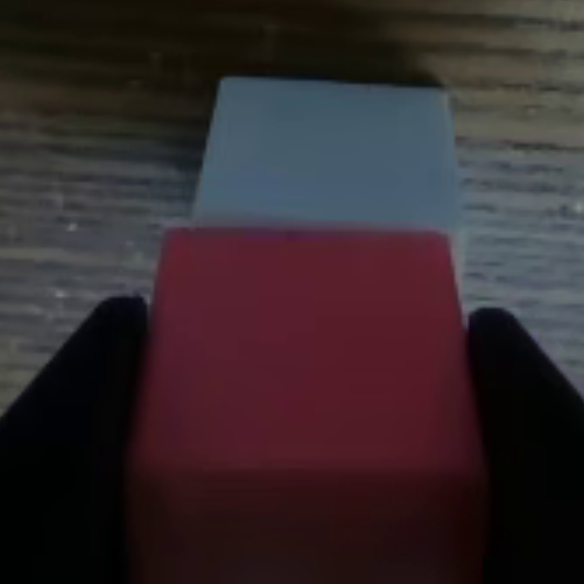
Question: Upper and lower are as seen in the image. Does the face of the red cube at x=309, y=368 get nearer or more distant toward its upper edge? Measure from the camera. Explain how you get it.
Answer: Normal (right, down, forward): x=0.04, y=-0.70, z=-0.71
Result: more distant

